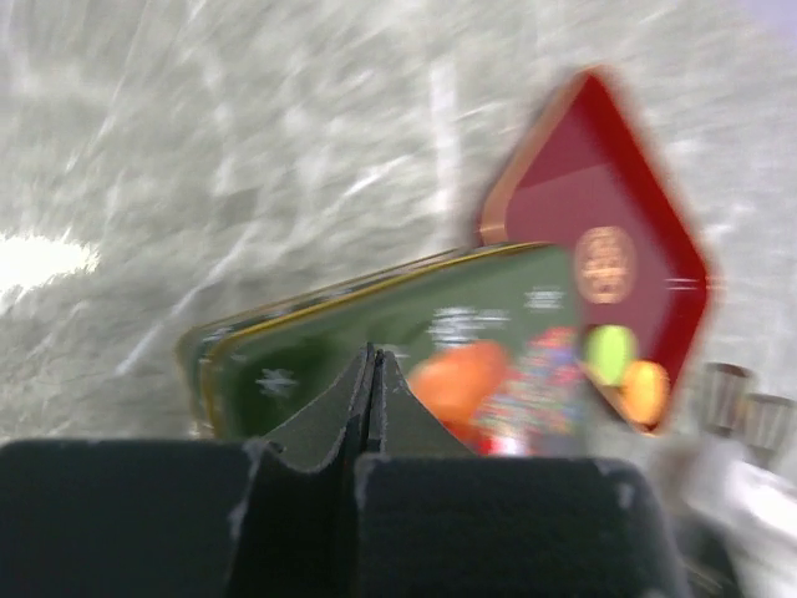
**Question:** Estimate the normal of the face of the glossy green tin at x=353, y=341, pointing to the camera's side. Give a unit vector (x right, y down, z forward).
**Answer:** x=0.50, y=0.07, z=-0.87

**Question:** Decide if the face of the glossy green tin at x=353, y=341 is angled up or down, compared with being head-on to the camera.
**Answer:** Down.

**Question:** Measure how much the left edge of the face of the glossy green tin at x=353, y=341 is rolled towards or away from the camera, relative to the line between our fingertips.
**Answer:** Towards by 30 degrees.

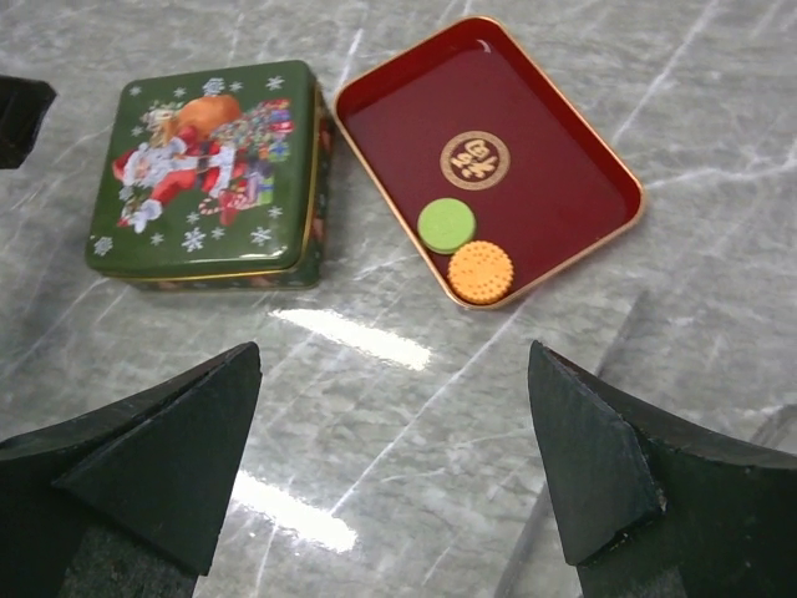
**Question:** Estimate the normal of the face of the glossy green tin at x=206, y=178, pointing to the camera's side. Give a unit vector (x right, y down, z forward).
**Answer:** x=-0.19, y=-0.25, z=-0.95

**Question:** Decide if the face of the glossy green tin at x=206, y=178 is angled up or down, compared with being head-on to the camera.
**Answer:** Up.

